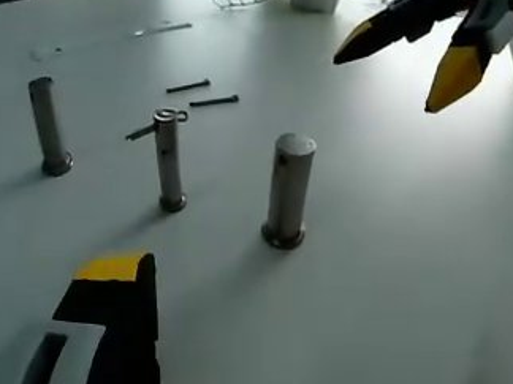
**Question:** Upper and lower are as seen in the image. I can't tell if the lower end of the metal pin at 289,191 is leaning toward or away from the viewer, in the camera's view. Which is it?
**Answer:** Away from the viewer.

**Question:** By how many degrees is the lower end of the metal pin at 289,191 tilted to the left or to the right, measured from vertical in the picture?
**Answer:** To the left by 7°.

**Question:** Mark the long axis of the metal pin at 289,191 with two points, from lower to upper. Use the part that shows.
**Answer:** 282,249 and 297,134

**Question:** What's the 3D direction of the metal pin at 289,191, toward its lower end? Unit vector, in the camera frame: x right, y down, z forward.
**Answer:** (-0.05, 0.76, 0.64)

